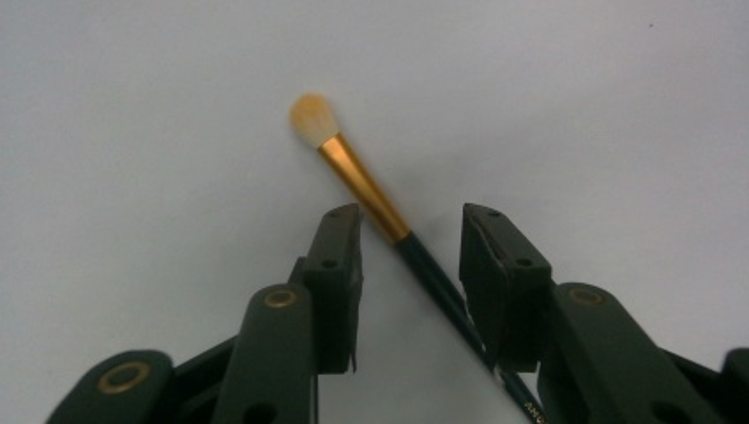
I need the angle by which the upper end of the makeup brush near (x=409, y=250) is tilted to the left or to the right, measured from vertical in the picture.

Left by 36°

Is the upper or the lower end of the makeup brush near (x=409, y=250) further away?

Lower

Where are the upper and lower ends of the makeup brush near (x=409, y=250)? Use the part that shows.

(x=299, y=99) and (x=534, y=422)

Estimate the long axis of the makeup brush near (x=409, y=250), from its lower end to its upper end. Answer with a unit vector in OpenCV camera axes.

x=-0.58, y=-0.79, z=-0.21

